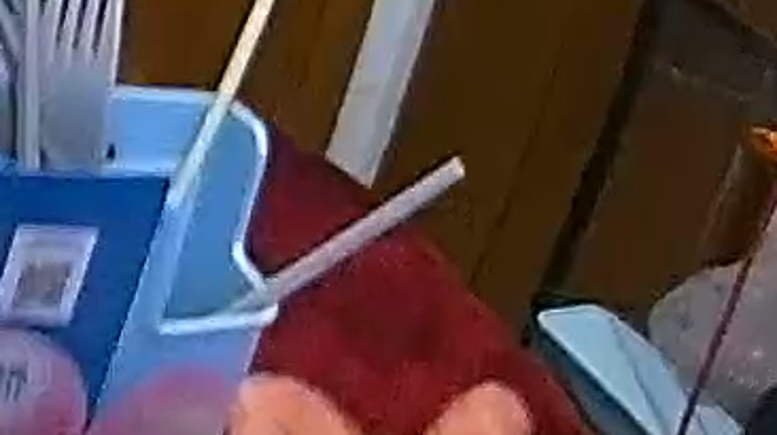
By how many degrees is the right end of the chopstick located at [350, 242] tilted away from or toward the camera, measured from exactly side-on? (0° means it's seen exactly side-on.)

toward the camera by 15°

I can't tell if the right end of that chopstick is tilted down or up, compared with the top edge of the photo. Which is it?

up

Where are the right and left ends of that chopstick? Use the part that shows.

[464, 165] and [235, 316]

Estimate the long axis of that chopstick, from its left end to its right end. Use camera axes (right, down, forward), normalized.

[0.82, -0.52, -0.22]

